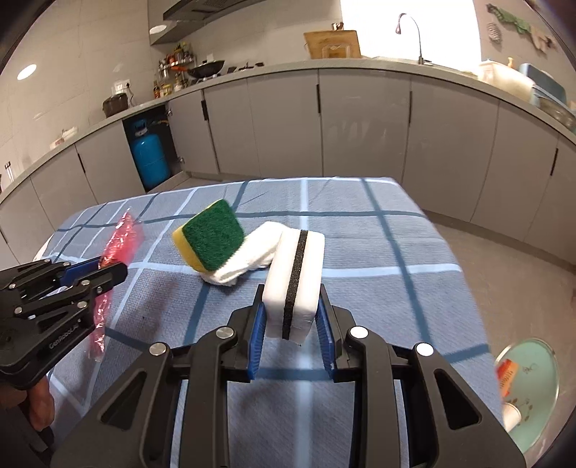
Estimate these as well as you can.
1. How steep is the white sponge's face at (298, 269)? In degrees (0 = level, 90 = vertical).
5°
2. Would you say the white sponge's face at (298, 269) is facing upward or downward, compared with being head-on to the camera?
Up
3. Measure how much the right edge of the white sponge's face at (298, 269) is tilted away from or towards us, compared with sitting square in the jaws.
0°
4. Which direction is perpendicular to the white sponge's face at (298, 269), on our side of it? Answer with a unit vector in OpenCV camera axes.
(0.00, -0.74, -0.67)
